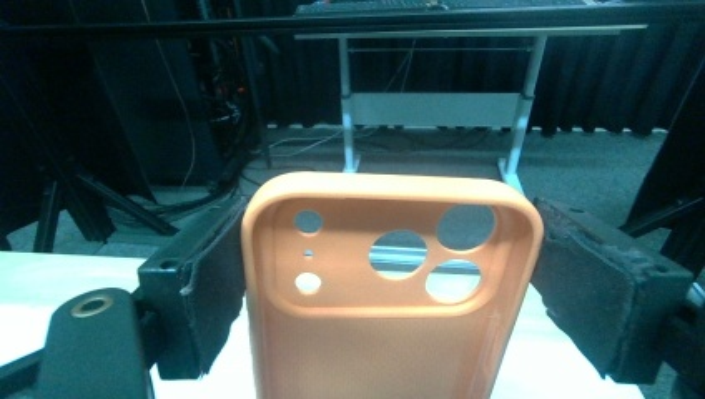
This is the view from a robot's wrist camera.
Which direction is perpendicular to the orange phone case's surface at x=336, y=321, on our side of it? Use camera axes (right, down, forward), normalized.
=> x=0.04, y=0.32, z=-0.95
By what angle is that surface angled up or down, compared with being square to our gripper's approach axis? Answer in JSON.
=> {"direction": "down", "degrees": 1}
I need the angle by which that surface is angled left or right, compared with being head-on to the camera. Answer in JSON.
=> {"direction": "none", "degrees": 0}
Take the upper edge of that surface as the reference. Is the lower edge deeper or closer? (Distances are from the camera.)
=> deeper
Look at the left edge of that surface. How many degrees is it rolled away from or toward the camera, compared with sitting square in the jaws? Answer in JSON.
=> {"direction": "toward", "degrees": 2}
